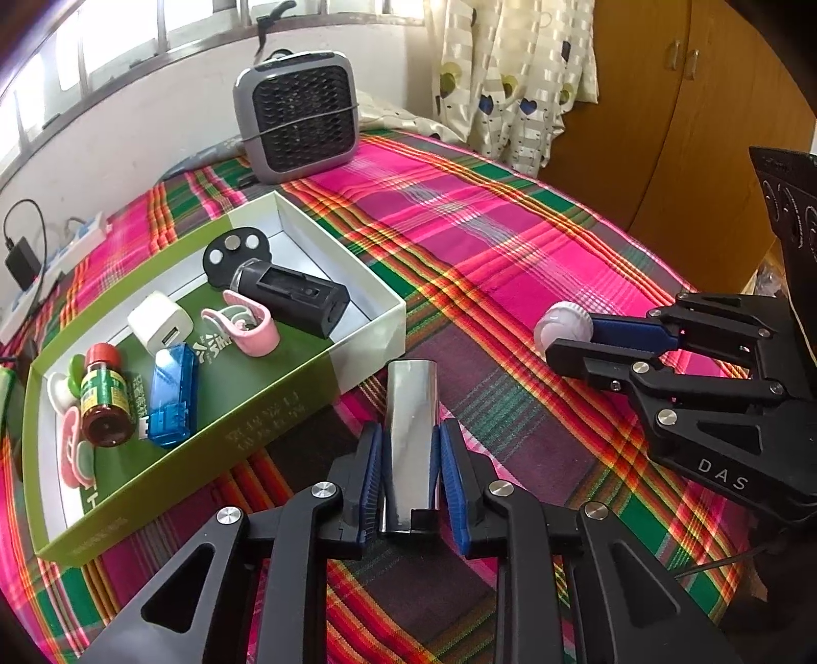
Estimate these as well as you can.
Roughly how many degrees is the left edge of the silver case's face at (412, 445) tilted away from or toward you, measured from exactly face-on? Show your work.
Normal (right, down, forward): [-0.04, -0.63, -0.77]
Result: 2 degrees away
